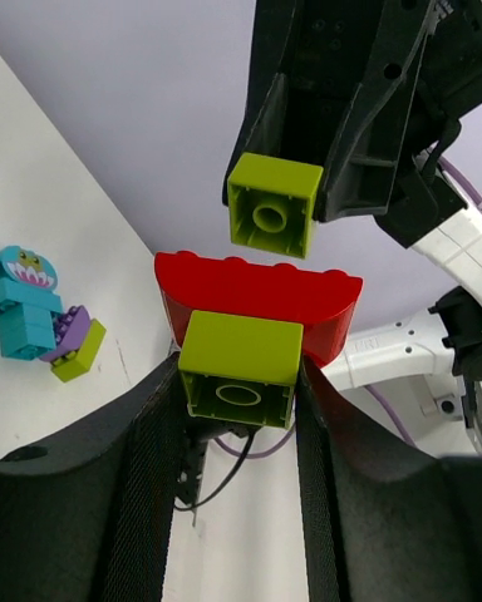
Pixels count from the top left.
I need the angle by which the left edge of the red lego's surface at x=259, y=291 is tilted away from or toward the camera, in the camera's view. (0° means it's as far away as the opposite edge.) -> toward the camera by 2 deg
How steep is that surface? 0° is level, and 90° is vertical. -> 62 deg
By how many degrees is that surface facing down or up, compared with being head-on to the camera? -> up by 32 deg
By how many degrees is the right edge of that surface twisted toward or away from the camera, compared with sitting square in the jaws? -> away from the camera by 1 deg
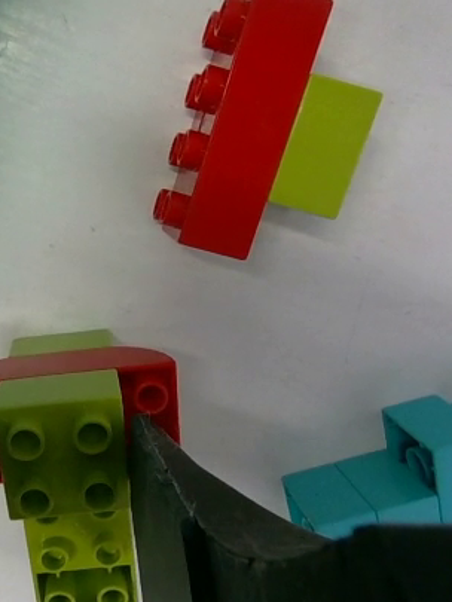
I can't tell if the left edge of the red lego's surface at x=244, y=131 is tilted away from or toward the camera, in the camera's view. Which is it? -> toward the camera
